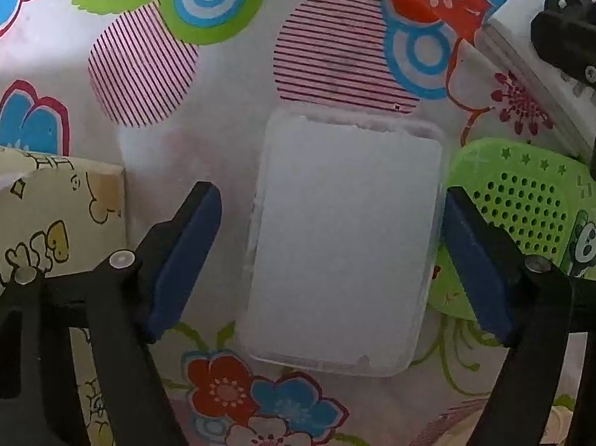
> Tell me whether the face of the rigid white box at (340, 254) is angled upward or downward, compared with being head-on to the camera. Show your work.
Normal (right, down, forward): x=-0.08, y=0.14, z=-0.99
Result: Down.
